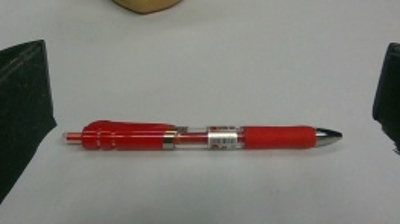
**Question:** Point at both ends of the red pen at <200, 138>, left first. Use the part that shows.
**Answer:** <64, 136> and <342, 138>

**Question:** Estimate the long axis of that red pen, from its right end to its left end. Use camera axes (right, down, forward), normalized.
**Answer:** [-1.00, 0.00, -0.07]

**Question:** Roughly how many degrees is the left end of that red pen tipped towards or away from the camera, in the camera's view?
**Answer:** 4° towards

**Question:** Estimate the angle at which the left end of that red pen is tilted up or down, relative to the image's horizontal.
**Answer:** 0°

